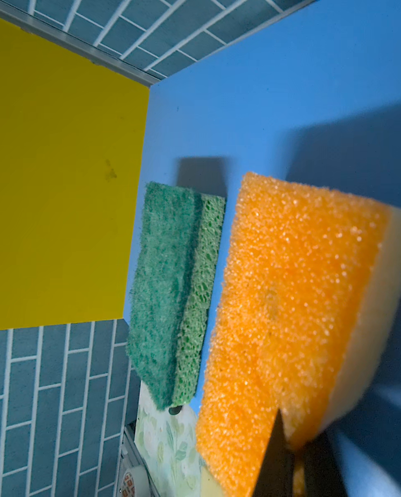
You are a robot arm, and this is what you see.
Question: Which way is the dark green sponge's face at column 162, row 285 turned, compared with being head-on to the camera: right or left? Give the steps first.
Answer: Normal (right, down, forward): x=-0.87, y=-0.05, z=-0.48
Result: left

